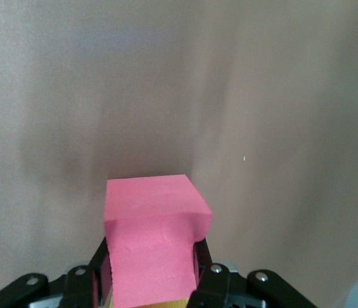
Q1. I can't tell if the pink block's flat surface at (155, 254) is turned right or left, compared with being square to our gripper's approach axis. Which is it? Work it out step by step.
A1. Normal (right, down, forward): (0.23, 0.22, -0.95)
Fingers: (-0.04, -0.11, 0.99)
Result: right

